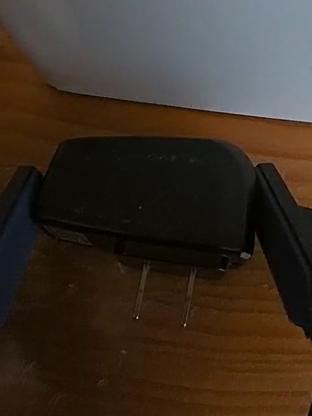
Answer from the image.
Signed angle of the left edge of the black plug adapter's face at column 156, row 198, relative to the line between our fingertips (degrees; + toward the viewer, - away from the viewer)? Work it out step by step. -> Normal (right, down, forward): x=-0.03, y=-0.37, z=-0.93
Line between the fingertips: x=1.00, y=0.00, z=0.02
Result: -3
